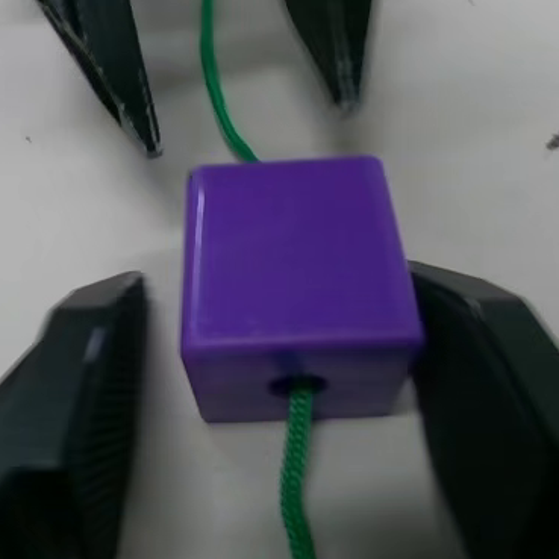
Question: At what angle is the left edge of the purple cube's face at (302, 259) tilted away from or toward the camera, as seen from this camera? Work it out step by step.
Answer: Normal (right, down, forward): (0.00, -0.51, -0.86)
Result: Toward the camera by 2°.

